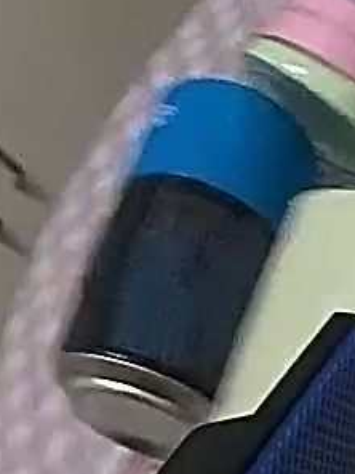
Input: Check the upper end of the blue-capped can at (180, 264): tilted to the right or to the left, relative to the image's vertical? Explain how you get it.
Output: Ends: upper (252, 87); lower (120, 443)
Result: Right
